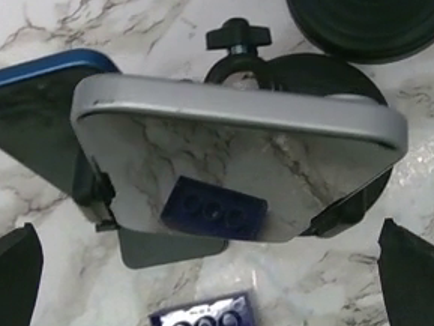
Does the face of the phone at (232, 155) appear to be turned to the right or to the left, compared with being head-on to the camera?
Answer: left
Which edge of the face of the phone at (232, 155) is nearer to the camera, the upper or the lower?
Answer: upper
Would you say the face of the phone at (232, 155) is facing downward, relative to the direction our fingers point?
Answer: yep
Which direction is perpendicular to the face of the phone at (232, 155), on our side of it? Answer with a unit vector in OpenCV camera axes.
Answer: x=-0.10, y=0.95, z=-0.30
